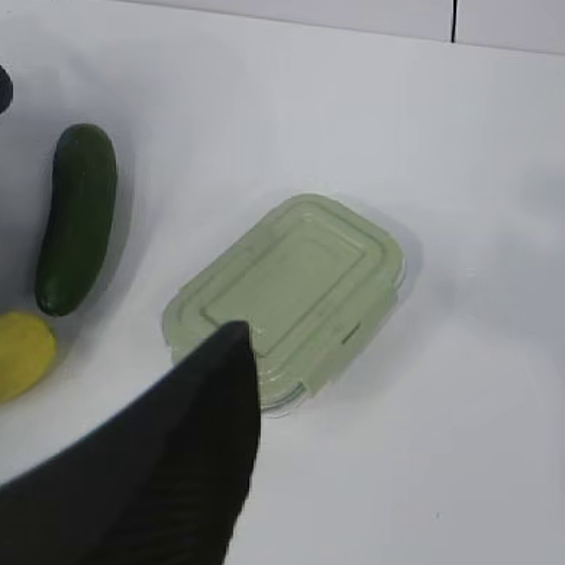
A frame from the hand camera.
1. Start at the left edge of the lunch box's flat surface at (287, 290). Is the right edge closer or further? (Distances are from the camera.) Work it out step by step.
Normal (right, down, forward): [-0.14, -0.53, -0.83]
Result: closer
